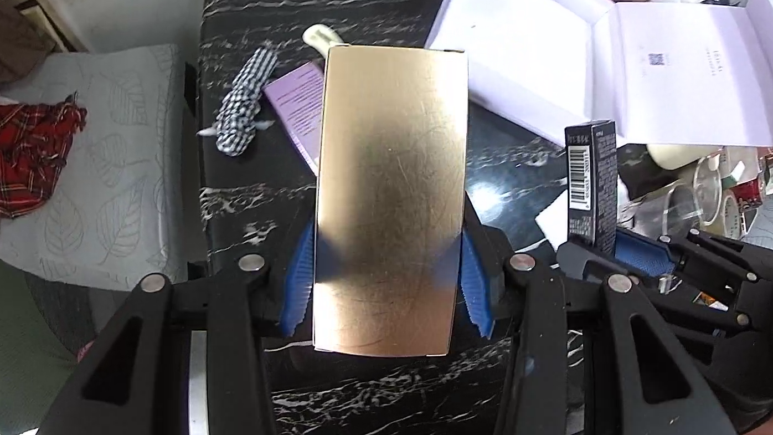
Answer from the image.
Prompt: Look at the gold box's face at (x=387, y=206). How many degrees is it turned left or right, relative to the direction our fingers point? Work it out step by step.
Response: Normal (right, down, forward): (0.04, 0.18, -0.98)
Fingers: (-0.02, -0.55, 0.83)
Result: right by 1°

